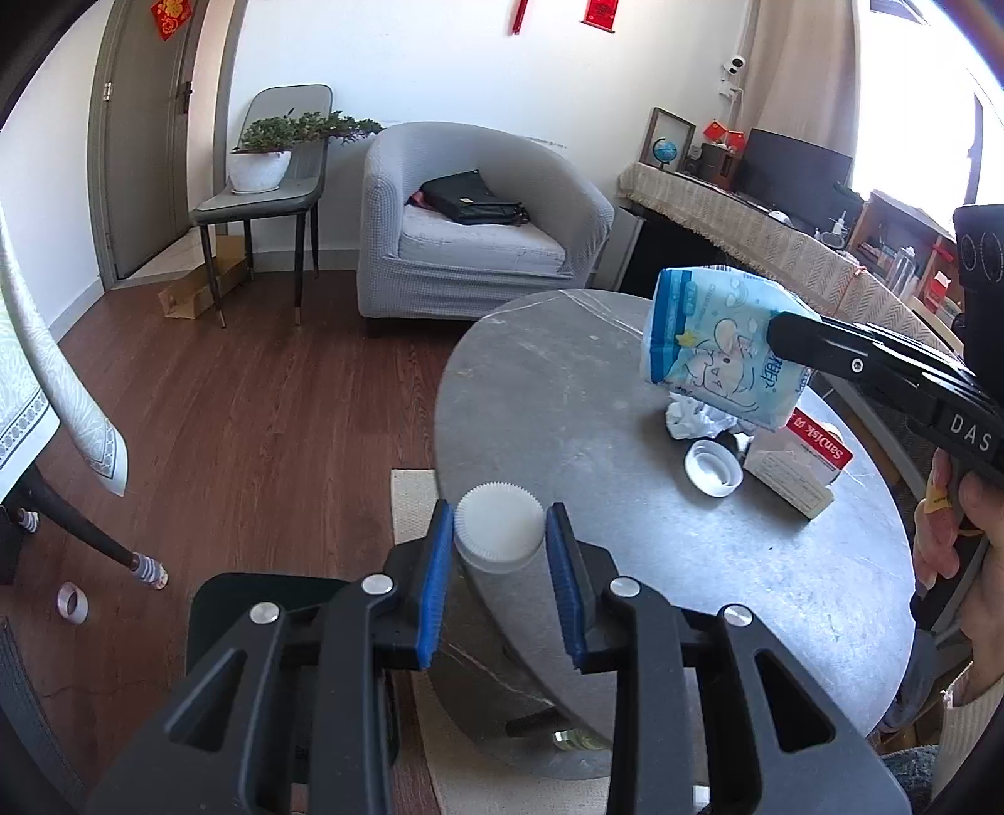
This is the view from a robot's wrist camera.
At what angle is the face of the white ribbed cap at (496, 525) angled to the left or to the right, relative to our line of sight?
Right by 5°.
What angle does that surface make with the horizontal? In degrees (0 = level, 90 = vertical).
10°.
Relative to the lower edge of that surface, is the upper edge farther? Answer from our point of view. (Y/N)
Y
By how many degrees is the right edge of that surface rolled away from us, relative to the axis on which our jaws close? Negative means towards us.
4
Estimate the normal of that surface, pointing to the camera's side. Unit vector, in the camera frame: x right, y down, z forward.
x=0.10, y=-0.65, z=-0.75
